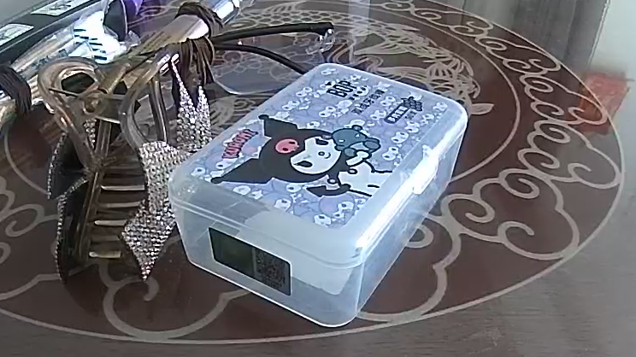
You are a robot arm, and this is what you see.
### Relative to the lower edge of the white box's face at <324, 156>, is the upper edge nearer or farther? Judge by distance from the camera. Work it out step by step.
Normal (right, down, forward): x=0.04, y=-0.79, z=-0.62
Result: farther

